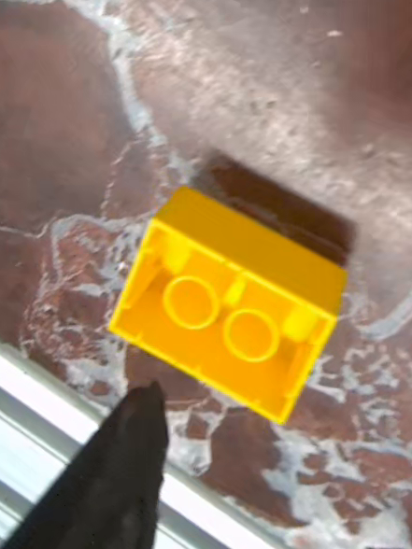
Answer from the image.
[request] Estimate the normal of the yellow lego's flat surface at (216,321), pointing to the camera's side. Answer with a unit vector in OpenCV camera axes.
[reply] x=-0.31, y=0.45, z=-0.84
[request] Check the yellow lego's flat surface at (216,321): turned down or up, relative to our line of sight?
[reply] Down.
